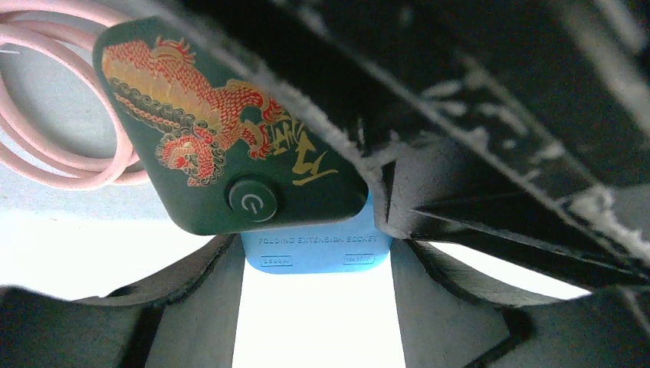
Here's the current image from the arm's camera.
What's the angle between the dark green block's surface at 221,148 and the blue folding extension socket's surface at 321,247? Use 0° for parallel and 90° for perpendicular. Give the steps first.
Normal (right, down, forward): x=-0.01, y=0.53, z=-0.85
Other normal: x=0.06, y=0.58, z=-0.81
Result: 6°
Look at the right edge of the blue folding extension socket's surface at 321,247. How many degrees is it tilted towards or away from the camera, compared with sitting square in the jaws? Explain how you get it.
Normal (right, down, forward): x=0.06, y=0.58, z=-0.81
Line between the fingertips: x=1.00, y=0.00, z=0.00
Result: away by 4°
